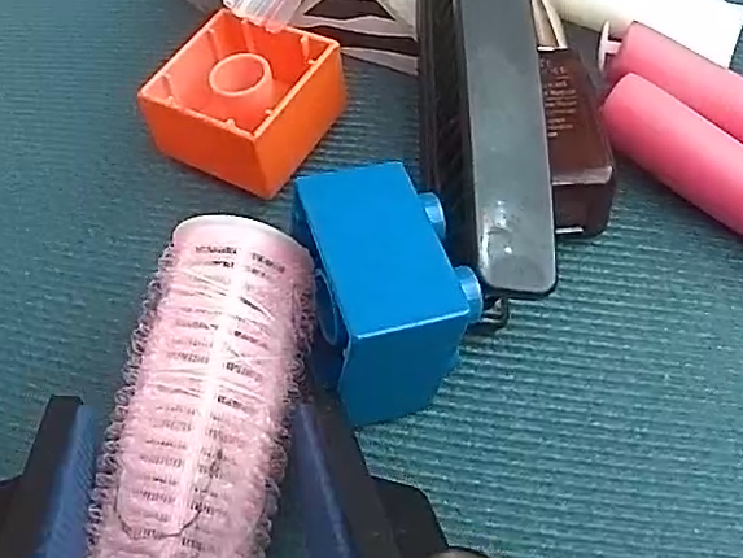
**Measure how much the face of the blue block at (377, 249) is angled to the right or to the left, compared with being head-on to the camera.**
right by 9°

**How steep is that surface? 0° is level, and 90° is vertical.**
12°

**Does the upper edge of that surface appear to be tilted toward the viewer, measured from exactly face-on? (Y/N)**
N

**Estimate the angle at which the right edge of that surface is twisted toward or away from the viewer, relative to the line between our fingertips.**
toward by 4°

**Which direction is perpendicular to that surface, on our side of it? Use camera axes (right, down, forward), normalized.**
(0.11, -0.61, -0.79)

